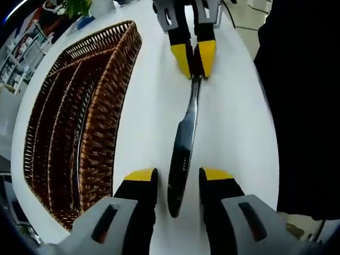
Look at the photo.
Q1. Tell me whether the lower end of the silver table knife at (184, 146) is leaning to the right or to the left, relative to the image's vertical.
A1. left

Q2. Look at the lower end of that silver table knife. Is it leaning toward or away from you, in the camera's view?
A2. toward

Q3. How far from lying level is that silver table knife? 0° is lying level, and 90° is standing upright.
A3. 1°

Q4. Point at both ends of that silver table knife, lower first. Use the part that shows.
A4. (168, 216) and (197, 75)

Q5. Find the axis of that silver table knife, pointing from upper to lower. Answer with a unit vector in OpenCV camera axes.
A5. (-0.23, 0.93, -0.28)

